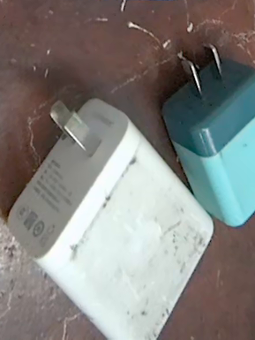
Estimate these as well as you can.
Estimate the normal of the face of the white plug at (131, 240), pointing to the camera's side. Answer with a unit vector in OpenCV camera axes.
x=0.56, y=0.31, z=-0.77
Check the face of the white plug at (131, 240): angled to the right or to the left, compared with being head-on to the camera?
Right.
